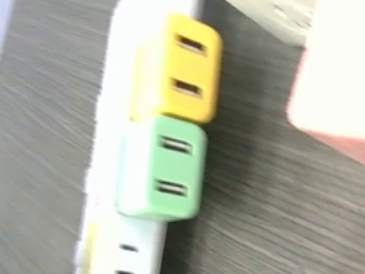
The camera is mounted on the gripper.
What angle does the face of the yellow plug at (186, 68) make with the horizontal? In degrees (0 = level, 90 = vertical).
72°
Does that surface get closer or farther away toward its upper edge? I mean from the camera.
farther away
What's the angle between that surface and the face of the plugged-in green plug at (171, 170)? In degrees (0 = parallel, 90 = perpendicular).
4°
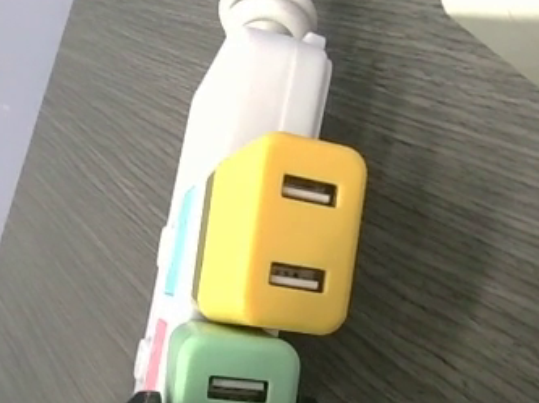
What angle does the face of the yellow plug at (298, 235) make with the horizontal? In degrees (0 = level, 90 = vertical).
63°
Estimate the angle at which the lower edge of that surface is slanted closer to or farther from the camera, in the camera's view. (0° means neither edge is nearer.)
3° closer
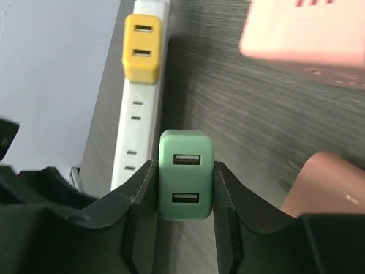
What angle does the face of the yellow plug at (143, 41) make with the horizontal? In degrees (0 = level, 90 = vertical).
63°
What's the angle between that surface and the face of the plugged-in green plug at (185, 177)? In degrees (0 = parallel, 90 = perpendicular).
8°
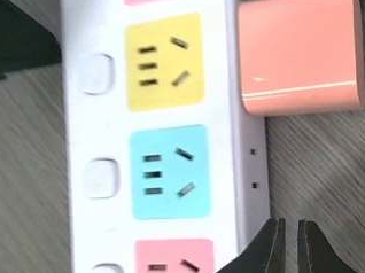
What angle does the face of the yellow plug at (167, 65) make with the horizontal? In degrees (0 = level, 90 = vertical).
1°
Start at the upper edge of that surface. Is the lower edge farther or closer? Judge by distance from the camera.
closer
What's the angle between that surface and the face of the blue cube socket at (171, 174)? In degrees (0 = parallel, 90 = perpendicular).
1°
